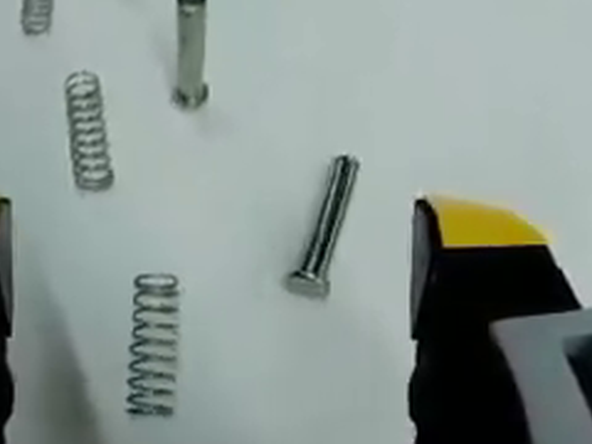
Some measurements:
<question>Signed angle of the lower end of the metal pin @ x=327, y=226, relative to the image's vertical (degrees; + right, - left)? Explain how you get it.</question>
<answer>Ends: lower x=304, y=296; upper x=348, y=155
Result: -17</answer>
